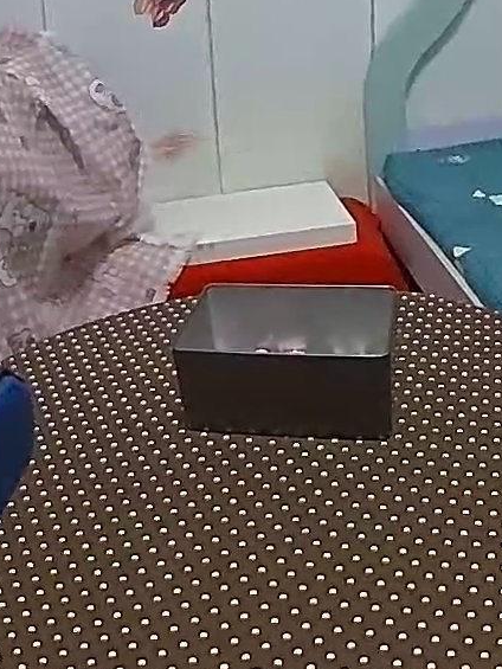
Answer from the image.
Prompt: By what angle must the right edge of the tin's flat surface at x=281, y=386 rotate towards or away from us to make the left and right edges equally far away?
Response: Turn it 13° away from us

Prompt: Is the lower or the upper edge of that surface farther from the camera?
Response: The lower edge

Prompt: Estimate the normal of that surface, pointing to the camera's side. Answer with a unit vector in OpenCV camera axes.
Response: (-0.22, 0.52, -0.83)

